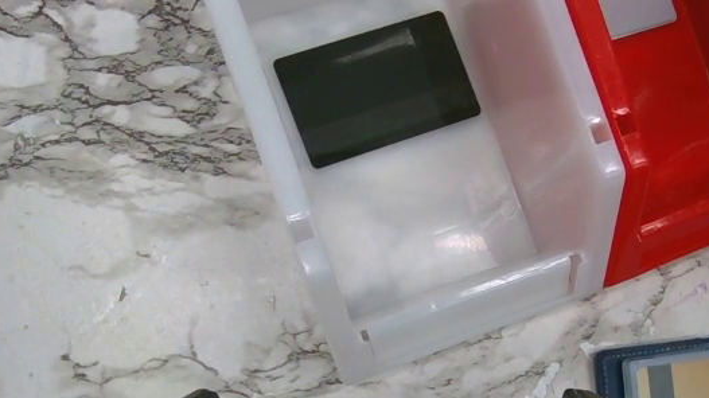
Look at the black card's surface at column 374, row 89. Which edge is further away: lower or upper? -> the upper edge
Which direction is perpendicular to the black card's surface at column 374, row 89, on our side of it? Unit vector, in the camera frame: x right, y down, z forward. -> [0.04, -0.24, -0.97]
